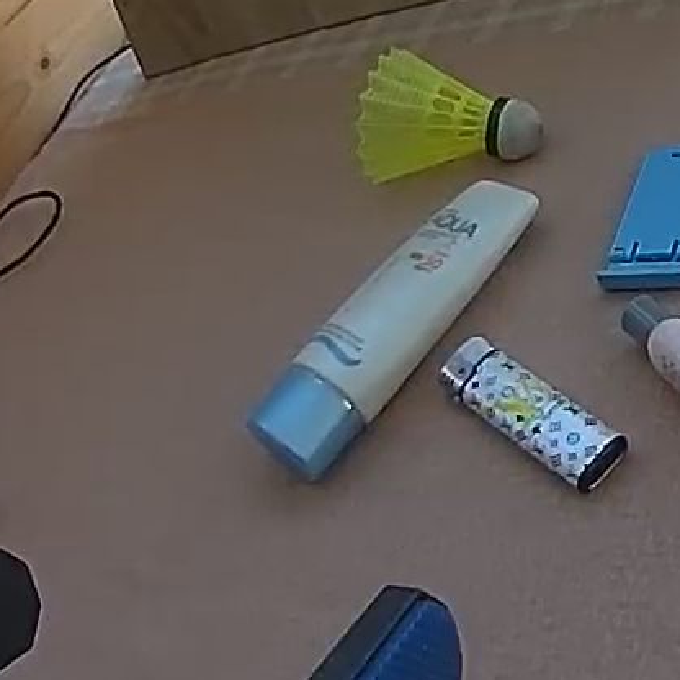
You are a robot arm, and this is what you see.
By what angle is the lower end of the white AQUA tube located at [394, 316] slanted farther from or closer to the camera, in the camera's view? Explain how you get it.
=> Ends: lower [274, 455]; upper [520, 181]
Axis, upper to lower (right, down, forward): (-0.66, 0.70, -0.26)
Result: 19 deg closer
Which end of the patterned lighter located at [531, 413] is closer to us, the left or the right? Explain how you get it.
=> Ends: right [613, 471]; left [450, 354]
Axis, left to right (right, down, forward): (0.46, 0.39, -0.80)
Result: right
